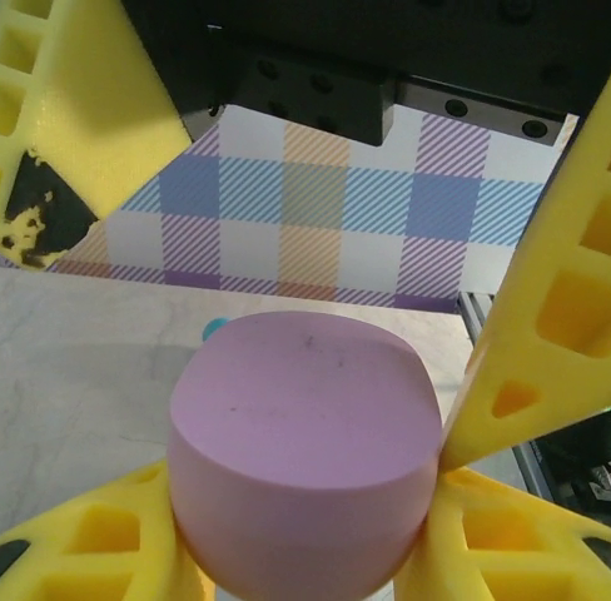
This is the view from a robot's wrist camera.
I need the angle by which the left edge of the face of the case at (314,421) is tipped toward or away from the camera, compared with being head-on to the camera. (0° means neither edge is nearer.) Toward the camera by 7°
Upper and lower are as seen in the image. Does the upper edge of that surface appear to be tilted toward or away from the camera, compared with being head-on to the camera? Away from the camera
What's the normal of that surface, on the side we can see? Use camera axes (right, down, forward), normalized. (0.07, -0.90, -0.44)
